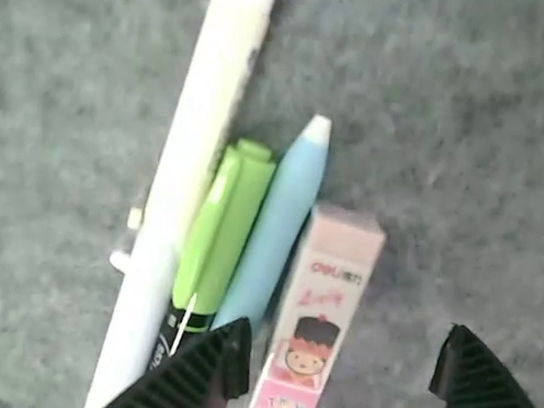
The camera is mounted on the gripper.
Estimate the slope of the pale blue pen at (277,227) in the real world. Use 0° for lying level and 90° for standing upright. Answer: 1 degree
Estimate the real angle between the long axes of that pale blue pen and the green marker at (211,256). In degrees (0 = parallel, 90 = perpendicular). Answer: 4 degrees
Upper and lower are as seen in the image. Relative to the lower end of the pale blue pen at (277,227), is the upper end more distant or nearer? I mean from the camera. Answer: nearer
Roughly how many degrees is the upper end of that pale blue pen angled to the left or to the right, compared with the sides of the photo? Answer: 22 degrees right
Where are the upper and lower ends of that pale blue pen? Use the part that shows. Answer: (323,116) and (232,337)
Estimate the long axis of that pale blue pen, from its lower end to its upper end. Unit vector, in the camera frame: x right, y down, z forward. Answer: x=0.37, y=-0.92, z=-0.13
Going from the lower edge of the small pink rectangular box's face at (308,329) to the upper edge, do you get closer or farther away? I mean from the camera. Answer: closer
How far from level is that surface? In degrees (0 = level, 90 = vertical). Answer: 4 degrees
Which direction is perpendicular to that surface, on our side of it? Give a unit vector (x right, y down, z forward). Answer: x=0.00, y=0.21, z=-0.98
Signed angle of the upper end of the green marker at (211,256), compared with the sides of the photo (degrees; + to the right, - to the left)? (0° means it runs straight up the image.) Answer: 23
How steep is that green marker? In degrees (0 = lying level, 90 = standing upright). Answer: 3 degrees
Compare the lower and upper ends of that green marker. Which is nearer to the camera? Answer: upper
